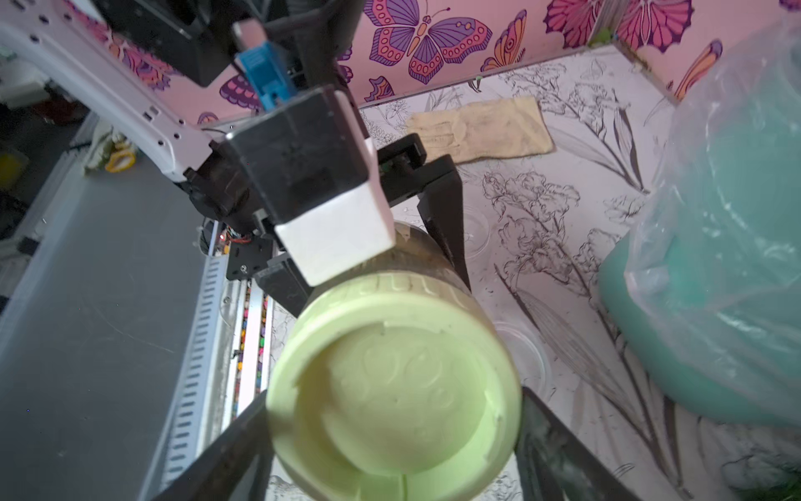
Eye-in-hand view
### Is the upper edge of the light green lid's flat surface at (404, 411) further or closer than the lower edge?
Closer.

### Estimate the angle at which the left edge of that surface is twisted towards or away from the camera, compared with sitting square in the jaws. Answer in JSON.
{"direction": "away", "degrees": 2}

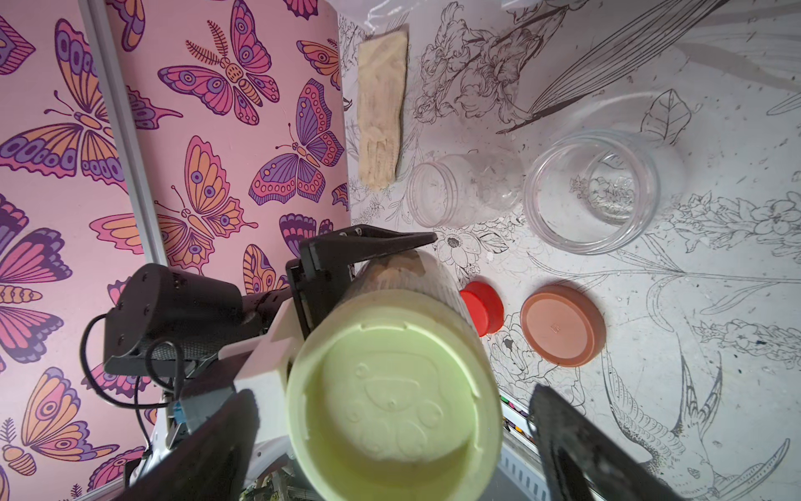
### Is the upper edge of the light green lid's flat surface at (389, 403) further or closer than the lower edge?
Closer.

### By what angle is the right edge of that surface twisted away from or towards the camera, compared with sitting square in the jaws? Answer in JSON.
{"direction": "towards", "degrees": 8}

